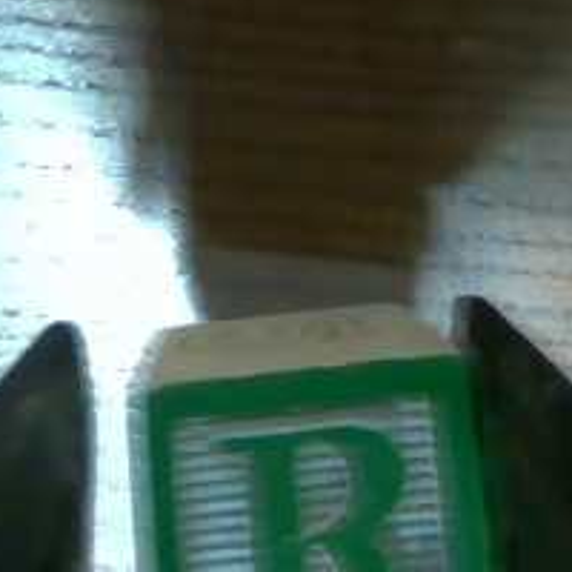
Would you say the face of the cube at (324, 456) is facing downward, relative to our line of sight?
yes
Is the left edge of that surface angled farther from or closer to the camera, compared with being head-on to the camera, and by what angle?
closer by 6 deg
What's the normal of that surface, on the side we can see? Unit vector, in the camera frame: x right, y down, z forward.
[0.07, 0.21, -0.98]
